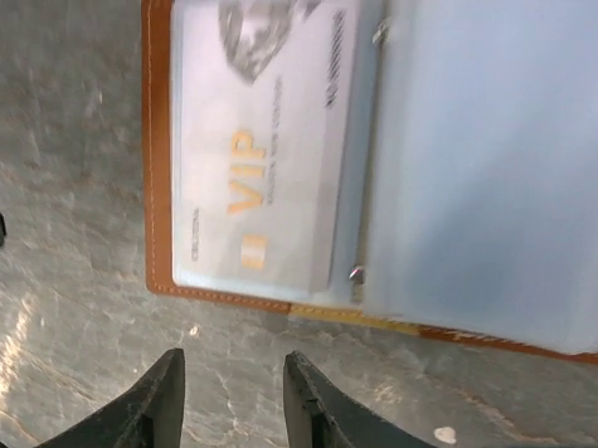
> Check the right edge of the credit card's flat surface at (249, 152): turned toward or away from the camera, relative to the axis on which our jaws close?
Toward the camera.
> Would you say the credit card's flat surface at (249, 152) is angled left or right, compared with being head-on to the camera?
Left.
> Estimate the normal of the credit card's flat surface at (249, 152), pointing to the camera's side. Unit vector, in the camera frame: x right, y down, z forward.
[-0.26, 0.14, -0.96]
